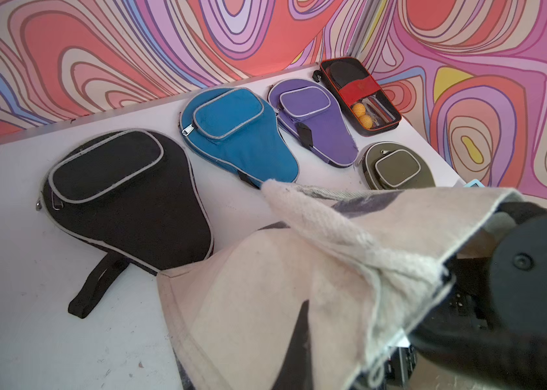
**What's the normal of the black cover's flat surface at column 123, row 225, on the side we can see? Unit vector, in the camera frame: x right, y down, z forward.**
[0.08, -0.35, -0.93]

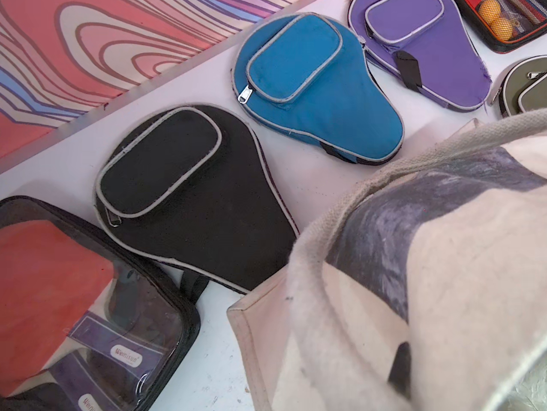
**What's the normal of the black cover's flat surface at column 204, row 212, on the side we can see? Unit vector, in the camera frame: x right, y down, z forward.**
[-0.34, -0.17, -0.93]

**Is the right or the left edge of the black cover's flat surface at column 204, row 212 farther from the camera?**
the left edge

